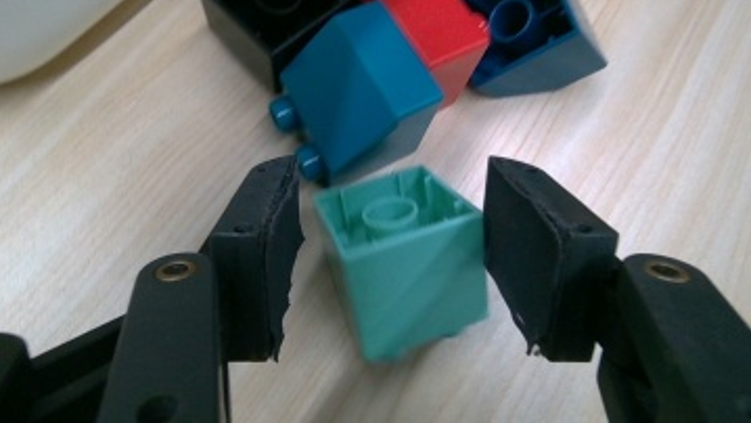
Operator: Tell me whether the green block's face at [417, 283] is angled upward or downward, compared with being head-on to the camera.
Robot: Downward.
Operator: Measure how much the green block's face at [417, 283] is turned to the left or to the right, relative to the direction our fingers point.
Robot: To the right by 14°.
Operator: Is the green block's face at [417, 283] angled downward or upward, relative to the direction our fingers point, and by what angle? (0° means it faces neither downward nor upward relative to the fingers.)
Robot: Downward by 5°.
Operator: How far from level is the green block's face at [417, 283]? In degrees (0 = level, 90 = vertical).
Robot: 44°.
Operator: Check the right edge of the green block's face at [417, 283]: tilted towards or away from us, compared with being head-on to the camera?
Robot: Away from us.
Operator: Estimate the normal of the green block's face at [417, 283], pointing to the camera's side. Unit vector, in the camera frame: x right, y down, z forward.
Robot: [0.28, 0.46, -0.85]
